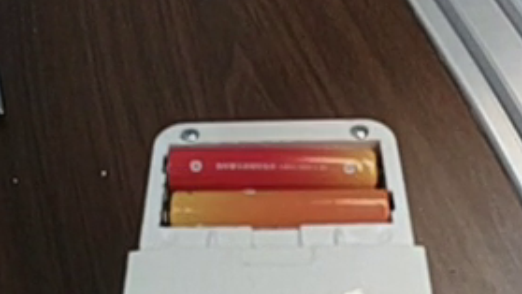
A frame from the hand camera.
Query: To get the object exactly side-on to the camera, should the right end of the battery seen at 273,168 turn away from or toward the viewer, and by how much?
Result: Turn it 1 deg toward the viewer.
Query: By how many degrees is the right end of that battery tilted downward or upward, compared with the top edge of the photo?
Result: 0 deg.
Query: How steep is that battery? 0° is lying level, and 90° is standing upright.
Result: 6 deg.
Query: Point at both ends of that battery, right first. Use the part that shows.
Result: 378,168 and 167,169
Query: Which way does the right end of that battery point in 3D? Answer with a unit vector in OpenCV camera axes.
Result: [1.00, -0.01, 0.00]
